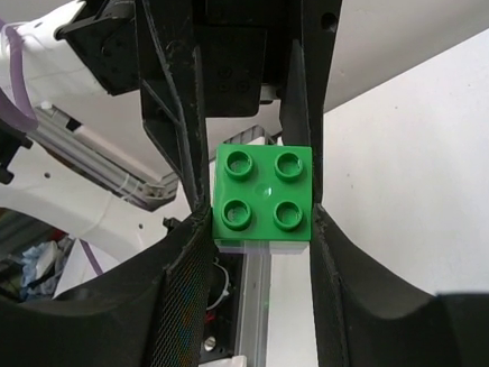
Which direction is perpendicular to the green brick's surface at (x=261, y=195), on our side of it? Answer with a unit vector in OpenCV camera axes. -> (-0.03, -0.32, -0.95)
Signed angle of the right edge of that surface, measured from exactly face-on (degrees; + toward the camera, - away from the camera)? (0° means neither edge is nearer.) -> 0
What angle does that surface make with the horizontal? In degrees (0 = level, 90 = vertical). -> 45 degrees.
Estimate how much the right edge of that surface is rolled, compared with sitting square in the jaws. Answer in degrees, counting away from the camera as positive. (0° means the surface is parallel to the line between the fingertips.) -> 3
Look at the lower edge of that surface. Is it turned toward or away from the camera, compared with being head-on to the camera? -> Toward.
